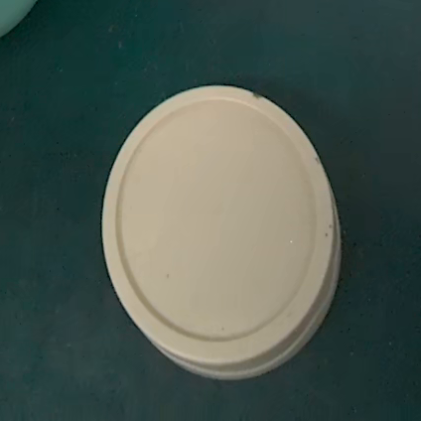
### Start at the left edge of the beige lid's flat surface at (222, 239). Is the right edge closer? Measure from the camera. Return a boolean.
true

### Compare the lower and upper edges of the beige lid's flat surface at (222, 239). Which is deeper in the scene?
upper

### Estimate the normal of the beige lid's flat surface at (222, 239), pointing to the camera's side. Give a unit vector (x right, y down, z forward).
(-0.21, -0.25, -0.95)

